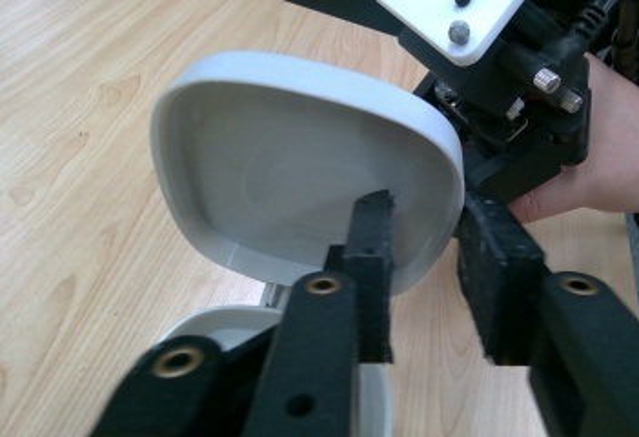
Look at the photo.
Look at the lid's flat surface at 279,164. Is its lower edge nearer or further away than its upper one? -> Further away
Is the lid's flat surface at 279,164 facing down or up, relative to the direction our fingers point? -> Down
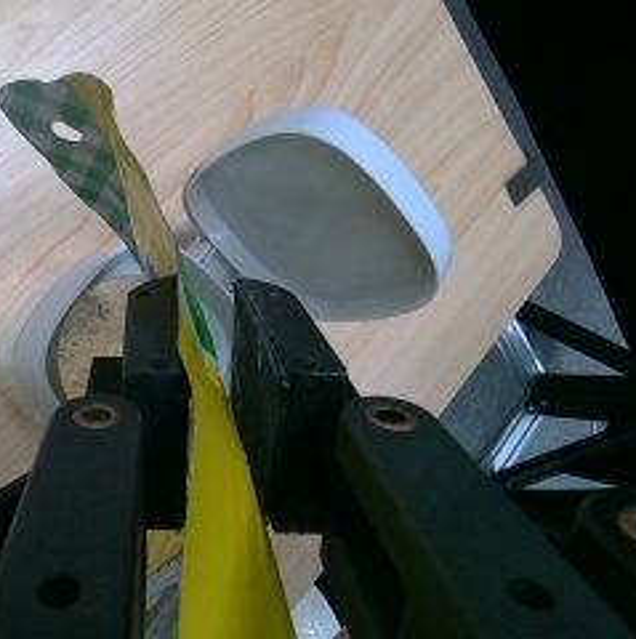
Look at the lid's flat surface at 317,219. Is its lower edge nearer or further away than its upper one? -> Further away
